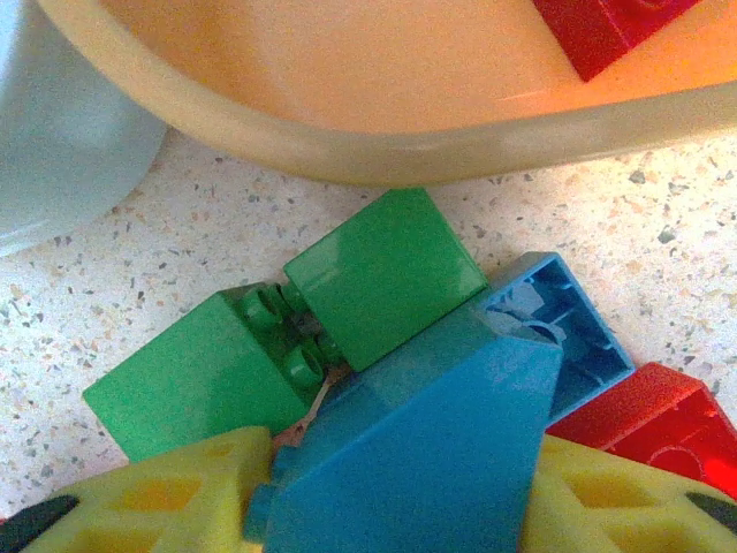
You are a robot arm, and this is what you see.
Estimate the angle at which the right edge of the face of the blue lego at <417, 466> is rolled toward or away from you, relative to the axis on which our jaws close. Toward me by 1 degree
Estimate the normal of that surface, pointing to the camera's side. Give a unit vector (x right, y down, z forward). [-0.04, -0.05, -1.00]
